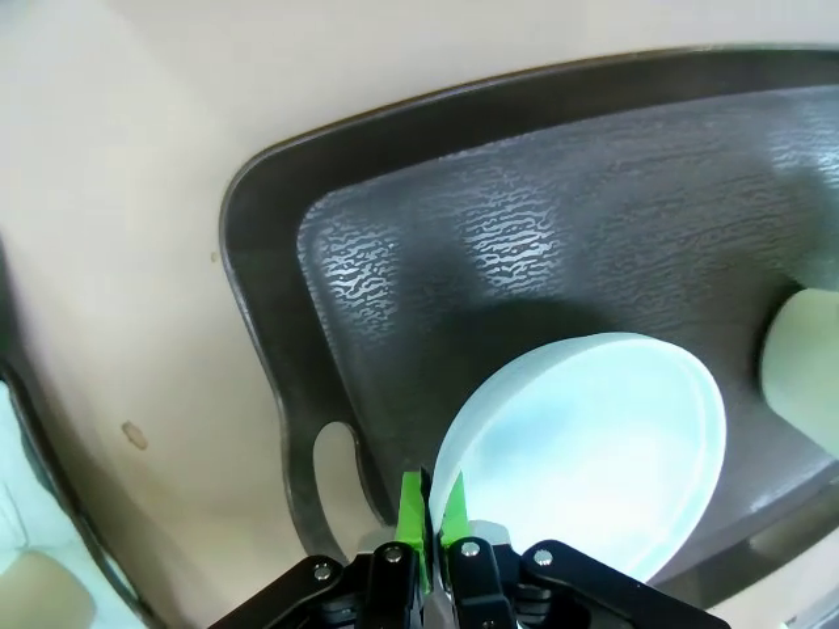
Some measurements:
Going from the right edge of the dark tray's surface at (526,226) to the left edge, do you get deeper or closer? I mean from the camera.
closer
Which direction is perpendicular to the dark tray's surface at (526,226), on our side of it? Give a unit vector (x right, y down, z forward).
x=0.13, y=0.26, z=-0.96
